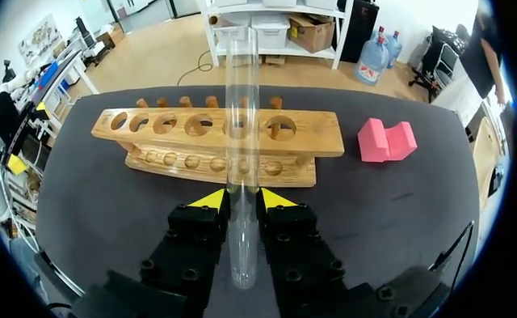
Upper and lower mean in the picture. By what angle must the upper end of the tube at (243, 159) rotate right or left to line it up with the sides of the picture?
0°
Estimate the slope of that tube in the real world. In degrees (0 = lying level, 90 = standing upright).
25°
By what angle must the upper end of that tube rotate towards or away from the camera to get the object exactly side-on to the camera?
turn it 5° away from the camera
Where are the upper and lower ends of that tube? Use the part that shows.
(243, 27) and (245, 289)
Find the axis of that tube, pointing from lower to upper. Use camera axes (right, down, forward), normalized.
(-0.01, -1.00, -0.04)
